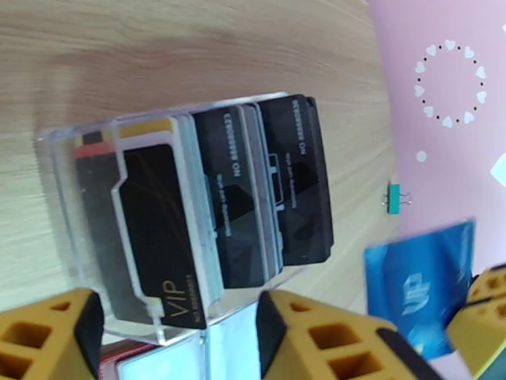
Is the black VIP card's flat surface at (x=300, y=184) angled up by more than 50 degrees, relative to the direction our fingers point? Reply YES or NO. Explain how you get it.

Normal (right, down, forward): (0.20, 0.15, -0.97)
Fingers: (-0.19, -0.60, 0.78)
Result: NO

